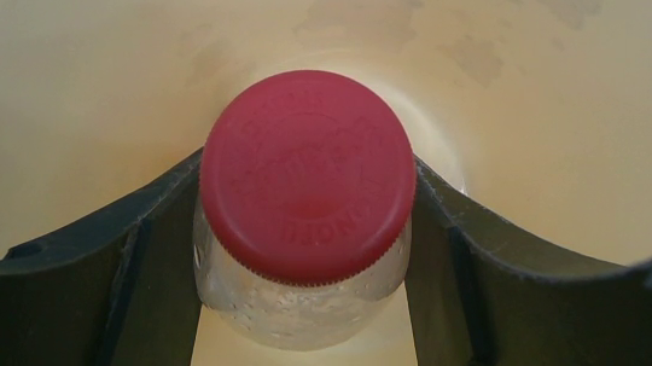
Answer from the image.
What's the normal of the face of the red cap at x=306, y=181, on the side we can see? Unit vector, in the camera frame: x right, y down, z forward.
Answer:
[0.05, -0.30, -0.95]
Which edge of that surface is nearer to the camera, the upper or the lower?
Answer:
Lower.
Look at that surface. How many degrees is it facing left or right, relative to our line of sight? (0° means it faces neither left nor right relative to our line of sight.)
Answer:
1 deg right.
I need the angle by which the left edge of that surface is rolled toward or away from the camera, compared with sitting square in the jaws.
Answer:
3 deg toward.
